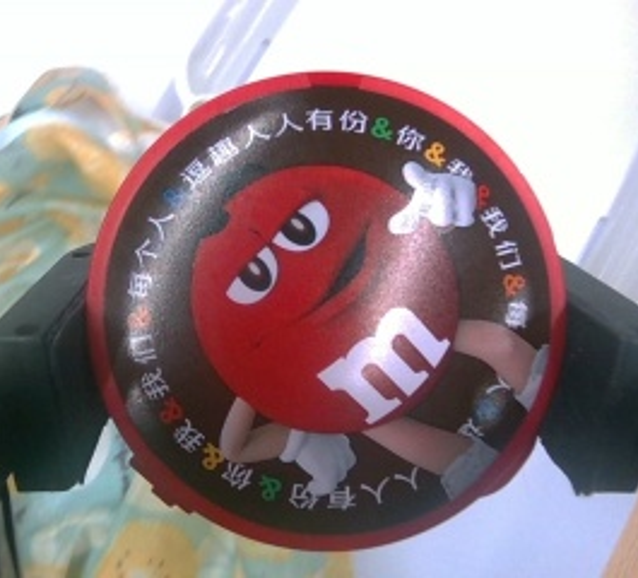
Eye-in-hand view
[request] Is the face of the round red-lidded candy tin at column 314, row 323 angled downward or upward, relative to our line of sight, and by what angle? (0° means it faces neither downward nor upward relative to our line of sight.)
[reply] down by 8 degrees
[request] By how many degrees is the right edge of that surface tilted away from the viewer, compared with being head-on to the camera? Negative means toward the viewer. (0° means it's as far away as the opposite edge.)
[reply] 3
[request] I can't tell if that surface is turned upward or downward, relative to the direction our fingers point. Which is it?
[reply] up
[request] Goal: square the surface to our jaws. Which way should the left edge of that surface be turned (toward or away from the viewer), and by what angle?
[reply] turn it toward the viewer by 1 degree
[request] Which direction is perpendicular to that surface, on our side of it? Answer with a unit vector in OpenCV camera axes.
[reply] x=0.06, y=0.07, z=-1.00
